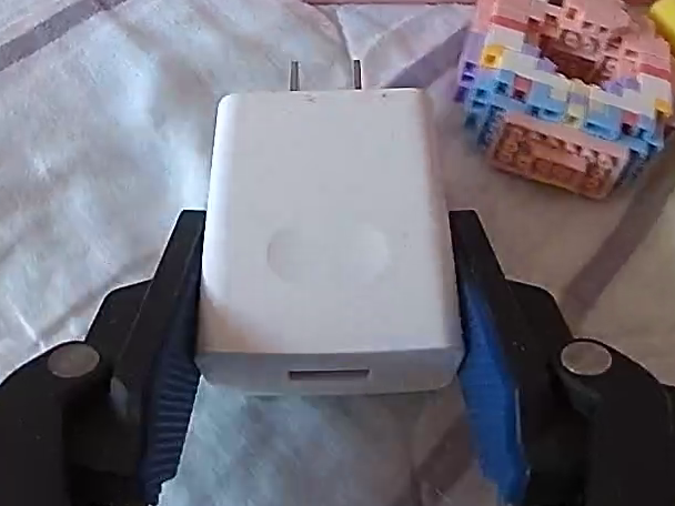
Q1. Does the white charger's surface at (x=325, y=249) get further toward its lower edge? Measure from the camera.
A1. no

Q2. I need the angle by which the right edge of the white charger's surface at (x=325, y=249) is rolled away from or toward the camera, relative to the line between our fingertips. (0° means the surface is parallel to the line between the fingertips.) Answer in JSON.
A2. {"direction": "toward", "degrees": 3}

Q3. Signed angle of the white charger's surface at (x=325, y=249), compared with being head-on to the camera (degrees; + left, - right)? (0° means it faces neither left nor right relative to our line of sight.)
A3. 2

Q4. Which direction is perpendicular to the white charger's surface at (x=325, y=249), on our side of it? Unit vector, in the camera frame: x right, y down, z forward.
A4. (-0.01, -0.45, -0.90)

